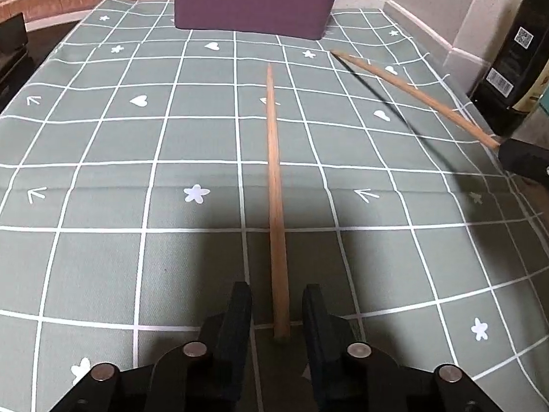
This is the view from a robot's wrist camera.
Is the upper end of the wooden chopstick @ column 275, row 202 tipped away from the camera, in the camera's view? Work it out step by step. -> Ends: upper column 268, row 64; lower column 282, row 341
Axis, lower to upper (right, down, forward): x=-0.04, y=-0.79, z=0.61
Result: Yes.
